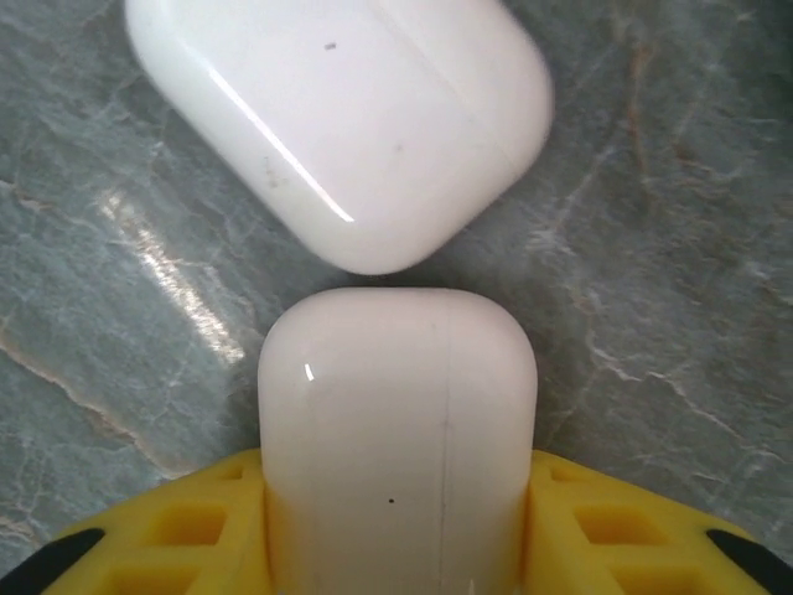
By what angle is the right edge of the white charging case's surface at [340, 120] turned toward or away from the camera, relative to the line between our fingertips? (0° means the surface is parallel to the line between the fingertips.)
0 degrees
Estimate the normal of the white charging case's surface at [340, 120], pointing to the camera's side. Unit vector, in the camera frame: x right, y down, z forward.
[-0.01, 0.30, -0.95]
